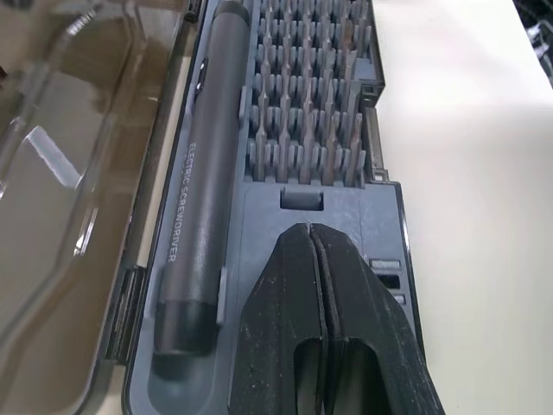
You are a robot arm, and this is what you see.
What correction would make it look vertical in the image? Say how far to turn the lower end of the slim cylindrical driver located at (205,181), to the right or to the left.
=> Turn it 8 deg to the right.
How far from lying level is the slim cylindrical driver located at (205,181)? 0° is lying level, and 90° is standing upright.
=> 2 deg.
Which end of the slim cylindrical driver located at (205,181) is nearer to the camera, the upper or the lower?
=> The lower end.
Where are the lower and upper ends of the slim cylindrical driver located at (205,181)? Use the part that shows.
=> (180,355) and (232,0)
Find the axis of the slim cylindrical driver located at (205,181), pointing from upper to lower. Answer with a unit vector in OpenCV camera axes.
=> (-0.03, 0.88, -0.47)
